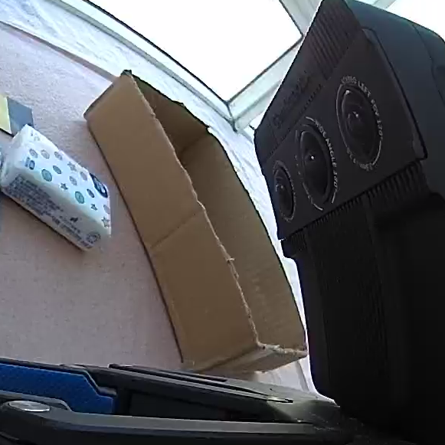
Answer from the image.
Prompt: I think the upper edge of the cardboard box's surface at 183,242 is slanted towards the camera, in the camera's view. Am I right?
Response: No.

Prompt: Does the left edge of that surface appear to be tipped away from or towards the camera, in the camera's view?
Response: Away.

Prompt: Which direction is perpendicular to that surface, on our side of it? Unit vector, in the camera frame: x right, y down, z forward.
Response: [-0.47, -0.15, -0.87]

